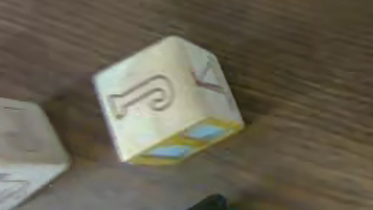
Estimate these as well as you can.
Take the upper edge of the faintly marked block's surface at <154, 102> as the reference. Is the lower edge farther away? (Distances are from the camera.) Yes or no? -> No.
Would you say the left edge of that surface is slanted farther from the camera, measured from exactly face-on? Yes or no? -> Yes.
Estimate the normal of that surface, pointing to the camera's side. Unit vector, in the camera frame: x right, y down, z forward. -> [-0.50, -0.14, -0.86]
